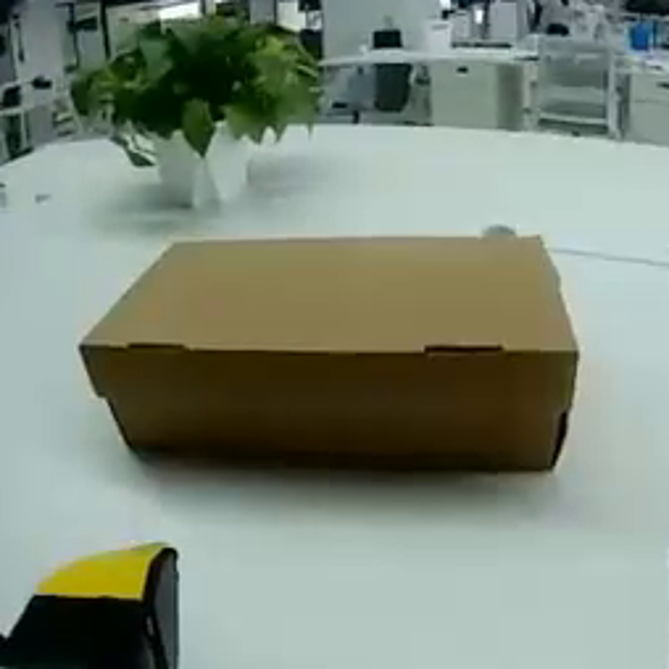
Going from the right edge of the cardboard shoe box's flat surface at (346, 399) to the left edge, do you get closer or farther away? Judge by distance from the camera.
farther away

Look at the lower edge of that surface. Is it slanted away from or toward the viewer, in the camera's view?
away

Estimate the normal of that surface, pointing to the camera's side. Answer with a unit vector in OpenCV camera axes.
[-0.19, 0.57, -0.80]

